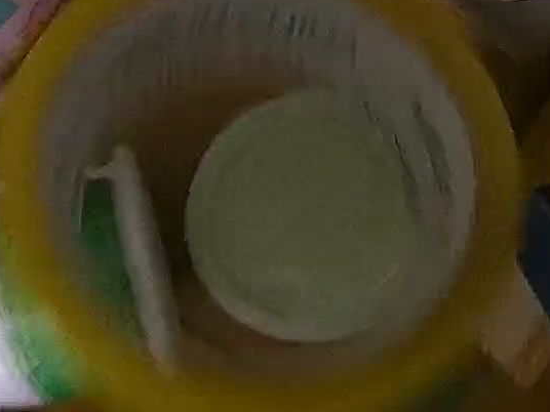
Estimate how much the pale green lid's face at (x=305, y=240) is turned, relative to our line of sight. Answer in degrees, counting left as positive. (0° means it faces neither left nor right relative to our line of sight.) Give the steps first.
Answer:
Normal (right, down, forward): [0.00, 0.11, -0.99]
Result: -3
